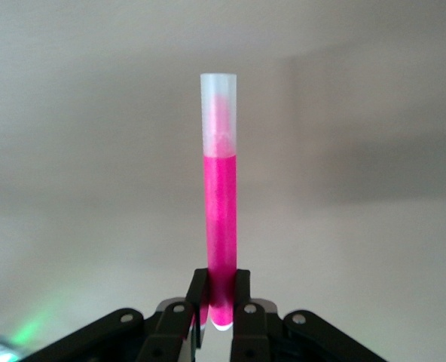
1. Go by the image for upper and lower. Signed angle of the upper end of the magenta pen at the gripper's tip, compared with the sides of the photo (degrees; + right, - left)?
-1
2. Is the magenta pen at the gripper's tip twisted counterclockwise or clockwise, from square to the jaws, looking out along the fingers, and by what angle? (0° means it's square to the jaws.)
0 deg
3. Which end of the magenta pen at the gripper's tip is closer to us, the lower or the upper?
upper
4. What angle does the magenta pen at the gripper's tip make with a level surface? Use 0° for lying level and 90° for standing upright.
22 deg
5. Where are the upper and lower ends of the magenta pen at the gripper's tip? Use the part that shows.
x=217, y=74 and x=223, y=330
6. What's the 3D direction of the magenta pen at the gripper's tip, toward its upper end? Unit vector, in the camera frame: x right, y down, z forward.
[-0.02, -0.98, -0.22]
